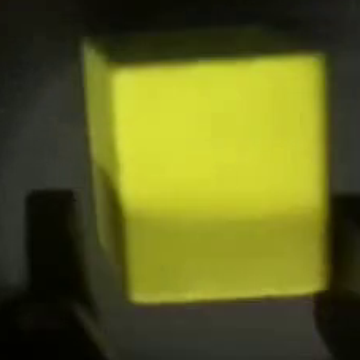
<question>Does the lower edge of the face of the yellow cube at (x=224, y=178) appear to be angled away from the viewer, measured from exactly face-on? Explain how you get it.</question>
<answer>Normal (right, down, forward): x=0.09, y=0.45, z=-0.89
Result: Yes</answer>
